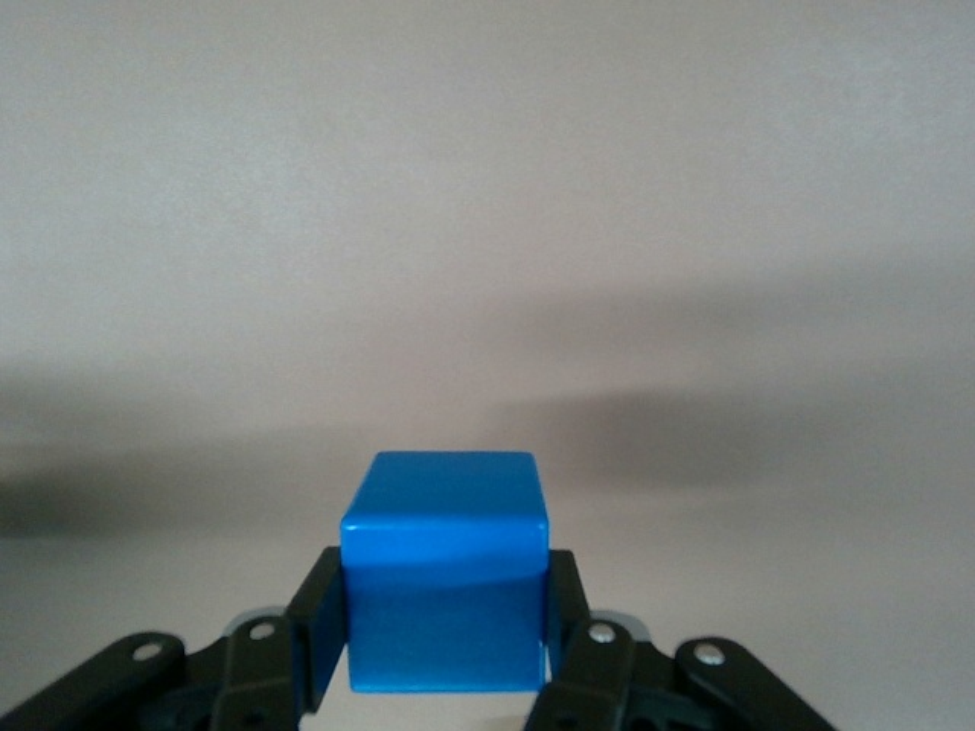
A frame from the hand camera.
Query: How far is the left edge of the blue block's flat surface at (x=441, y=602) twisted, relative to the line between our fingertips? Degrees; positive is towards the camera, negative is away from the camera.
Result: 0
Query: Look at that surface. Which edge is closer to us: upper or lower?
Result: Upper
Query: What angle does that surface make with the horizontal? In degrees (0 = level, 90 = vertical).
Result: 6 degrees
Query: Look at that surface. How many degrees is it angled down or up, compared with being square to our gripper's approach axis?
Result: Down by 2 degrees
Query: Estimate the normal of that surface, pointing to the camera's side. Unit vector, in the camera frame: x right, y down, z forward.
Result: x=0.00, y=0.14, z=-0.99
